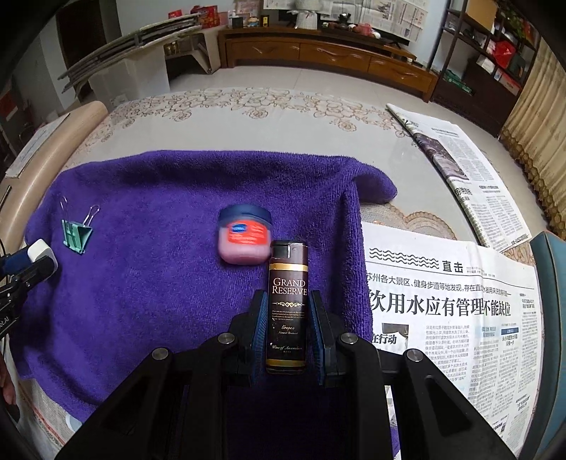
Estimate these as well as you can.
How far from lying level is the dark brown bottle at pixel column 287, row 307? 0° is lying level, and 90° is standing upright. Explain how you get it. Ends: upper column 289, row 240; lower column 284, row 373
Axis, lower to upper (right, down, forward): x=0.04, y=-0.91, z=0.41
Up: x=0.04, y=-0.53, z=-0.85
Result: 8°
